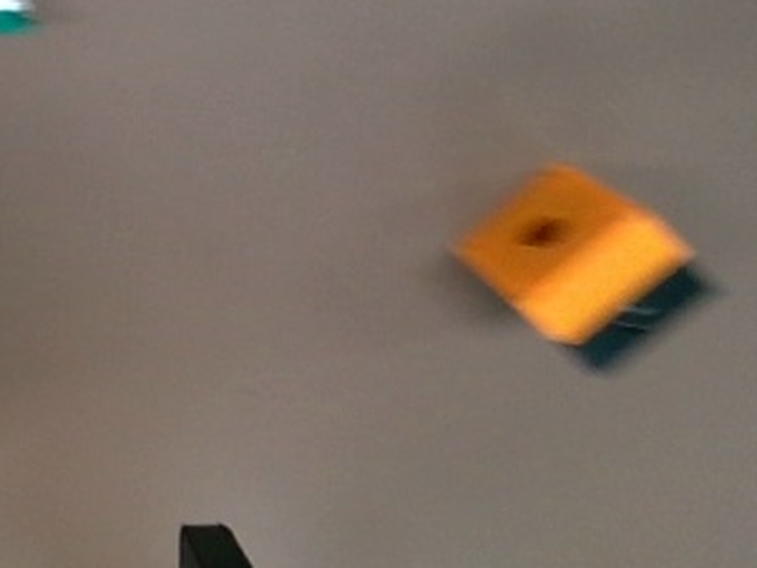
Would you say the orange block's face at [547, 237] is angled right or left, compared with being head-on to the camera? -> Left.
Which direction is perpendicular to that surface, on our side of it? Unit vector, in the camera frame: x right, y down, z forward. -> x=-0.59, y=-0.57, z=-0.57
